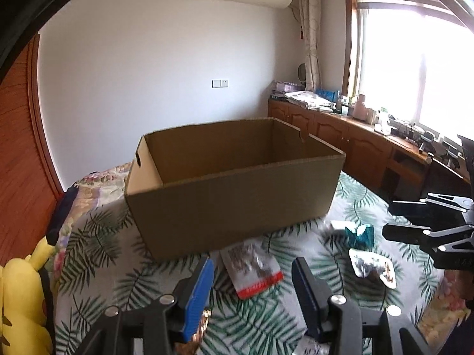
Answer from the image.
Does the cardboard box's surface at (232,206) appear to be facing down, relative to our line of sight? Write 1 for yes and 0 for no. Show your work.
Normal (right, down, forward): x=0.35, y=0.50, z=-0.79
Result: 1

